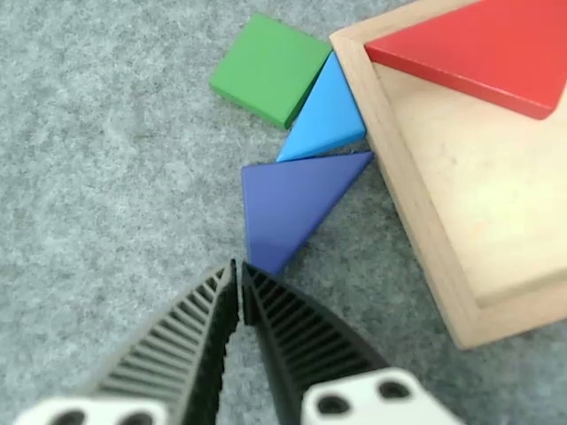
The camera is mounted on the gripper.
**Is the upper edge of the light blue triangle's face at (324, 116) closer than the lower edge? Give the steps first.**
Normal (right, down, forward): [-0.13, -0.22, -0.97]
Result: no

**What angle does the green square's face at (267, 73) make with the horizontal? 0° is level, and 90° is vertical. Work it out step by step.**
Normal (right, down, forward): [-0.11, -0.22, -0.97]
Up: [-0.13, -0.22, -0.97]
Result: 1 deg

